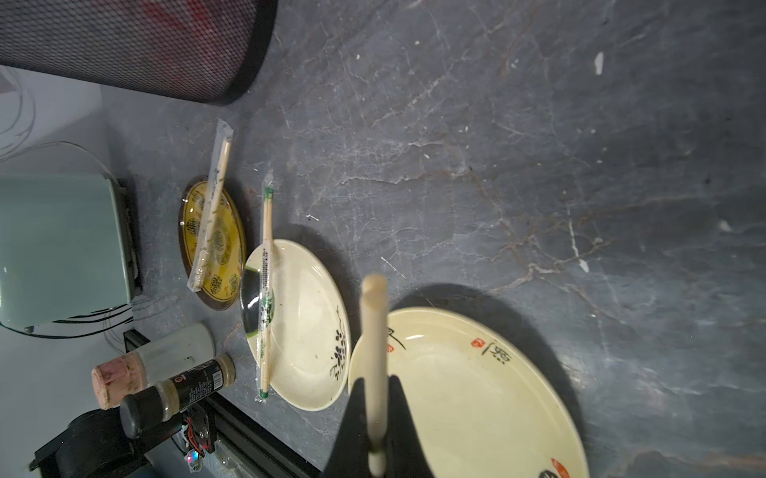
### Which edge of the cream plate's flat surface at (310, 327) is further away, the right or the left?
left

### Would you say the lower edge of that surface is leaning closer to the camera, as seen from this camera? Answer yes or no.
no

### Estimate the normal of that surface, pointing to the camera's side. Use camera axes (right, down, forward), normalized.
[-0.53, 0.13, -0.84]

